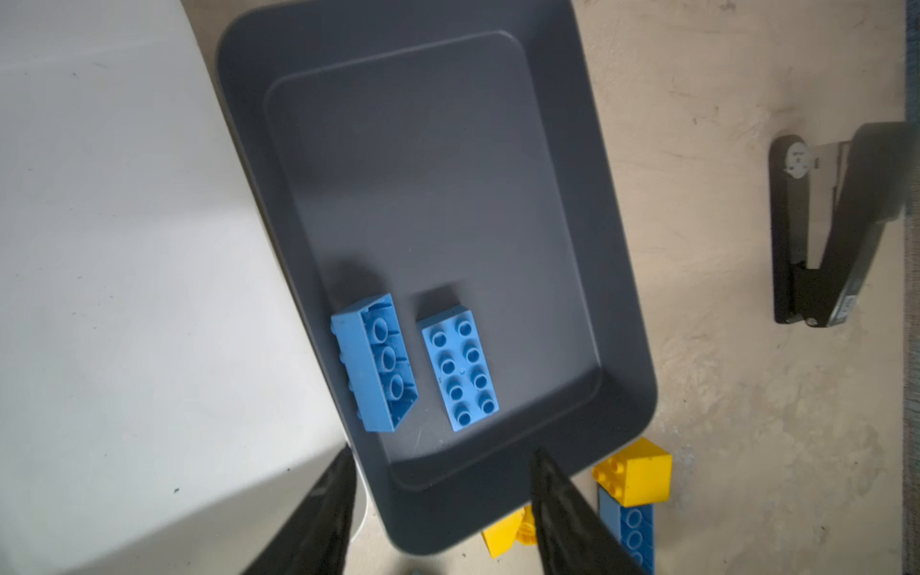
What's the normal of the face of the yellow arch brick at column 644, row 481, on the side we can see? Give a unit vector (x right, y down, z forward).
(0.30, 0.10, -0.95)

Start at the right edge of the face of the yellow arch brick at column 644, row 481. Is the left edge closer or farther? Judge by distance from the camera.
closer

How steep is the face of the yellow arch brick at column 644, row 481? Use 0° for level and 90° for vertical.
1°

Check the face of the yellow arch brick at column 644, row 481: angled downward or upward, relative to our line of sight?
downward

